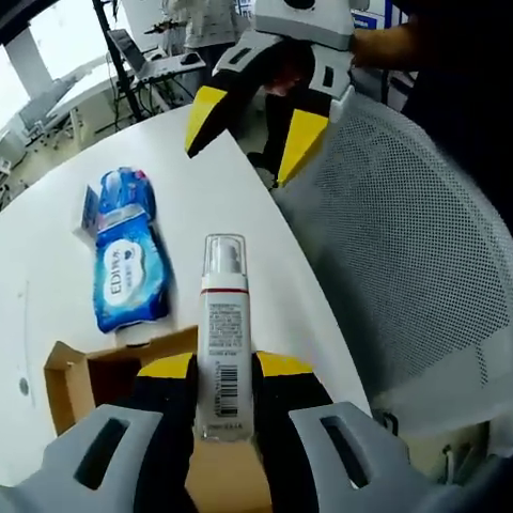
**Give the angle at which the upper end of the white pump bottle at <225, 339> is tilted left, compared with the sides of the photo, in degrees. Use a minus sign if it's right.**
1

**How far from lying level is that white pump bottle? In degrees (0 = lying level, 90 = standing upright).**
6°

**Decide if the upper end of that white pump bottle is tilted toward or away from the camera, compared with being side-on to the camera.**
Away

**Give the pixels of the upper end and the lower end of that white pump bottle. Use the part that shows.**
<223, 234> and <226, 441>

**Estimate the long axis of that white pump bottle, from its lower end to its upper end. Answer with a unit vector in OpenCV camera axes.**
(-0.09, -0.84, 0.54)

